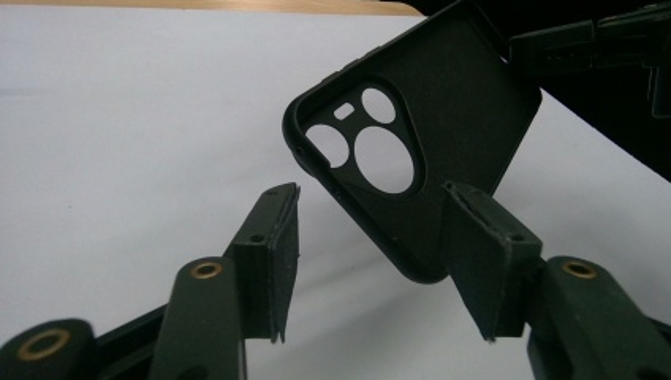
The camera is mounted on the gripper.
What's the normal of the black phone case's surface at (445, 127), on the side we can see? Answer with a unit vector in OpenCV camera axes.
(0.46, -0.31, -0.83)
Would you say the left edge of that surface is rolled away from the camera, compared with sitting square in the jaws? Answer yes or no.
no
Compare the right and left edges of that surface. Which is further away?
the right edge
